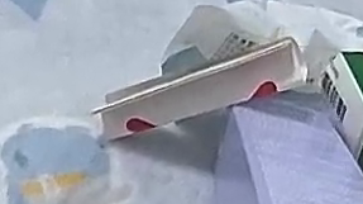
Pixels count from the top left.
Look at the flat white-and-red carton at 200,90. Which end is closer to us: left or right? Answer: The right end.
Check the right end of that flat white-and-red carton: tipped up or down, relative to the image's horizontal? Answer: Up.
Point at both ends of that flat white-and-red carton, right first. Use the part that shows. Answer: 301,58 and 98,123
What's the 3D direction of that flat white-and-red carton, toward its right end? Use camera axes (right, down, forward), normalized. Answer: (0.91, -0.30, -0.29)
